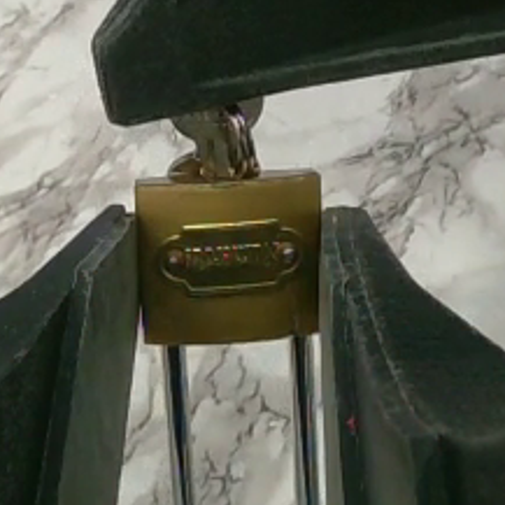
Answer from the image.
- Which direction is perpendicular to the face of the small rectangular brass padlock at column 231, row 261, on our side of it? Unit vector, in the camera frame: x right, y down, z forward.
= x=0.05, y=0.17, z=-0.98
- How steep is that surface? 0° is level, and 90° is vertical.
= 52 degrees
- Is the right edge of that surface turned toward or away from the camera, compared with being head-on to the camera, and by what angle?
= Away from the camera by 1 degree
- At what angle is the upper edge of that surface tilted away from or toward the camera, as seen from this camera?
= Toward the camera by 10 degrees
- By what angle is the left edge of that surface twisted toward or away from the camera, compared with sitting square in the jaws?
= Toward the camera by 4 degrees
